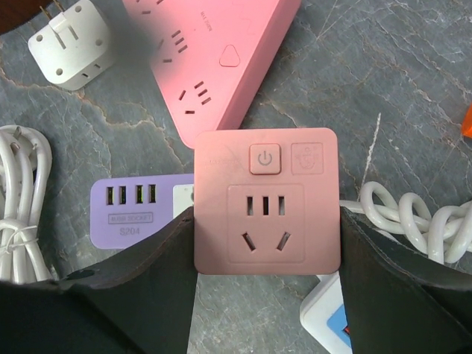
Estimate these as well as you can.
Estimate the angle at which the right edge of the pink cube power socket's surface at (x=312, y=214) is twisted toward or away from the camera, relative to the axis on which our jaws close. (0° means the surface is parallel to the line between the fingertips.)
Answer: 2° toward.
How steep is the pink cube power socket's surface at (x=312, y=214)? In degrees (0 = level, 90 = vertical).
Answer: 6°.
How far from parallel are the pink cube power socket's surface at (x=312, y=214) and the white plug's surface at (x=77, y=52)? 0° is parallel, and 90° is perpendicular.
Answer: 5°.
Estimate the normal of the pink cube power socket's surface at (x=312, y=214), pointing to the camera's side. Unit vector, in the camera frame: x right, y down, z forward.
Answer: (-0.14, -0.08, -0.99)
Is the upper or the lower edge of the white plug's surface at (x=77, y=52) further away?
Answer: Upper.
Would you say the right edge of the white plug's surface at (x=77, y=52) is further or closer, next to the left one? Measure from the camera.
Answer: Closer.
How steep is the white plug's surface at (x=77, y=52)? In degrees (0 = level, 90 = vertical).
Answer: 1°.
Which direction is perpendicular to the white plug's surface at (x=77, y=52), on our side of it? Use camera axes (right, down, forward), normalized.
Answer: (-0.23, -0.09, -0.97)
